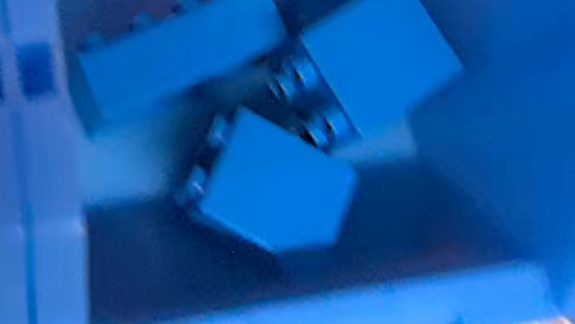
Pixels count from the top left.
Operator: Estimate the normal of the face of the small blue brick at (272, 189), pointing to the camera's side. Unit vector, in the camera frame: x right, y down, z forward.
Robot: x=0.32, y=-0.14, z=-0.94
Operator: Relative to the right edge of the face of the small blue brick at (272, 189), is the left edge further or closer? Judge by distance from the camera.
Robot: closer
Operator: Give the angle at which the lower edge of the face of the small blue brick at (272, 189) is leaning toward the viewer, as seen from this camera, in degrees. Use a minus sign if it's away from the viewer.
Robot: 7
